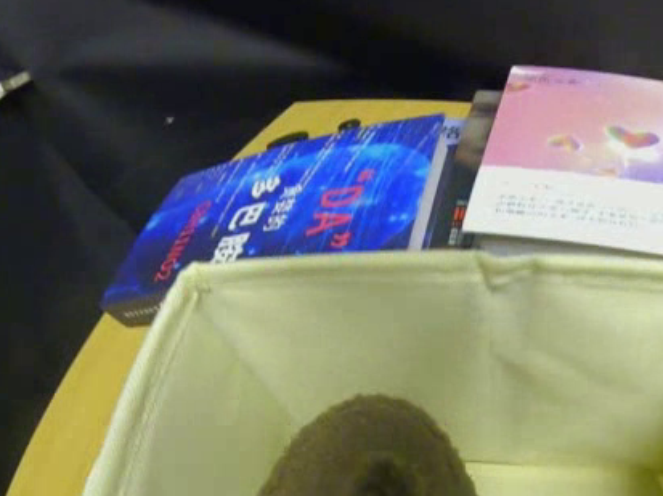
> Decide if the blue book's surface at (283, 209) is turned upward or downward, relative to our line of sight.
Up
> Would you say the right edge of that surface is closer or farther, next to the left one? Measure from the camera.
Closer
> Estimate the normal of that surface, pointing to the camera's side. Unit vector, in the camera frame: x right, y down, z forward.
x=-0.43, y=-0.66, z=-0.61
